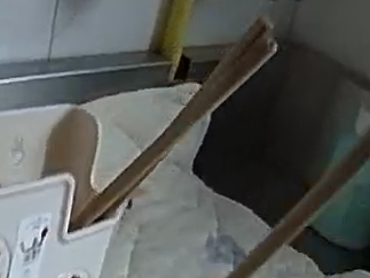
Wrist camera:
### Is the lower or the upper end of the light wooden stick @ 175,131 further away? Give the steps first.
Ends: lower 75,233; upper 272,28
Axis, upper to lower (right, down, forward): x=-0.61, y=0.61, z=0.51
Result: lower

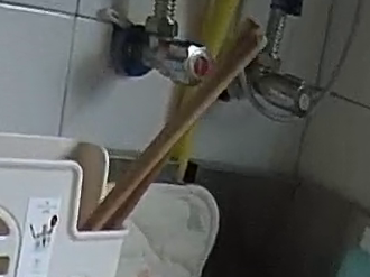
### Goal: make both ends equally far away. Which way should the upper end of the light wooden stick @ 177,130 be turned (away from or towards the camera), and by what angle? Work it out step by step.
Ends: upper 261,28; lower 92,236
Axis, lower to upper (right, down, forward): x=0.59, y=-0.73, z=-0.35
Result: turn it away from the camera by 21 deg

